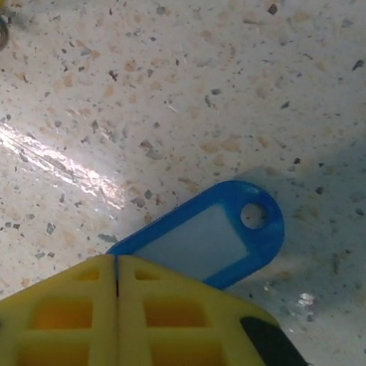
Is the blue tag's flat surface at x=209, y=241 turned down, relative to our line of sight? Yes.
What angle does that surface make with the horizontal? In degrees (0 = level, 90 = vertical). 10 degrees.
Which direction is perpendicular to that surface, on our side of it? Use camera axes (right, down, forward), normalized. [-0.05, 0.13, -0.99]
